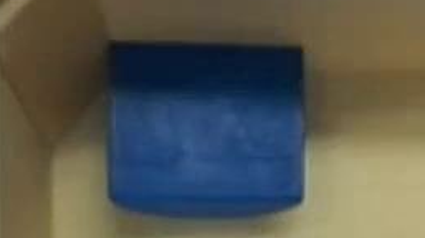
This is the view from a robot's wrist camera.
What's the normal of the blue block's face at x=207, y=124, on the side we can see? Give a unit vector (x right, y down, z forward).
(0.02, -0.15, -0.99)

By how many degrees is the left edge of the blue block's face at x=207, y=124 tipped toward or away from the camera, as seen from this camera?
1° toward the camera.

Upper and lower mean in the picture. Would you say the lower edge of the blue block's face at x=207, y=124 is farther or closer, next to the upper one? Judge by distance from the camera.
Closer.

